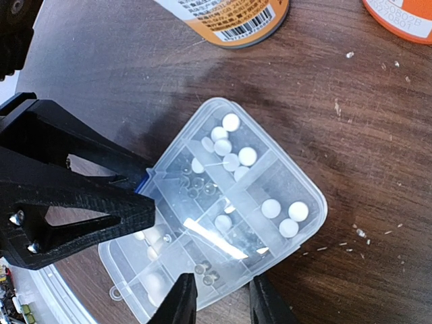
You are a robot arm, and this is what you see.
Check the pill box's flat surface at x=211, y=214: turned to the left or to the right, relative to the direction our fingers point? to the left
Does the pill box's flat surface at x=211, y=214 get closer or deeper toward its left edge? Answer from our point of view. deeper
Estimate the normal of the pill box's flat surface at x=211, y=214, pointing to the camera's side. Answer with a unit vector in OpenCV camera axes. (-0.47, -0.10, -0.88)
